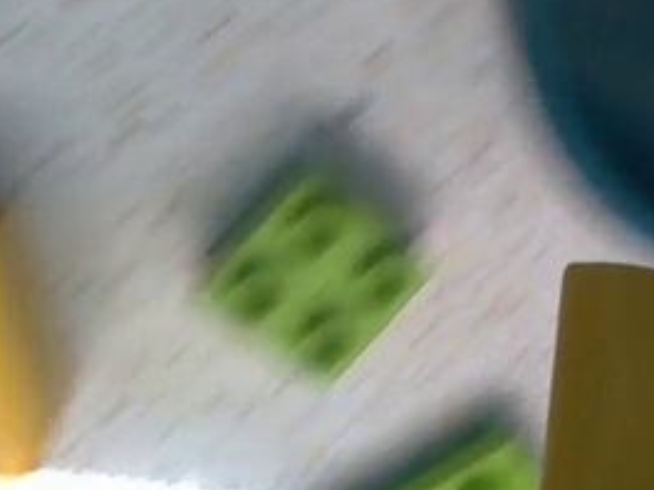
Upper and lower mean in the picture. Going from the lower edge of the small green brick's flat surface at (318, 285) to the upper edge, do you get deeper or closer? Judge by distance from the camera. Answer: Closer.
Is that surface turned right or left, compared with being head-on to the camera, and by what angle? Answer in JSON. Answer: {"direction": "right", "degrees": 7}
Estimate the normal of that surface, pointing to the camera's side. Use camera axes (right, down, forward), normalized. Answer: [0.12, 0.28, -0.95]
